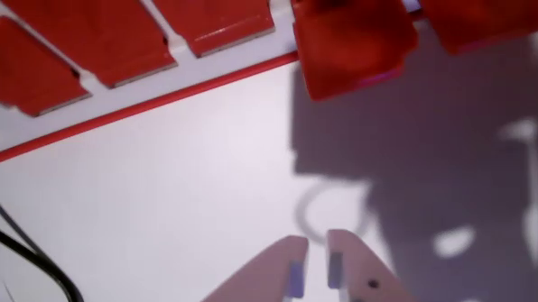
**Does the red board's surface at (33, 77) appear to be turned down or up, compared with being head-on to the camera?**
down

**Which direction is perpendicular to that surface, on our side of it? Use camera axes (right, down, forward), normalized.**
x=0.15, y=0.85, z=-0.50

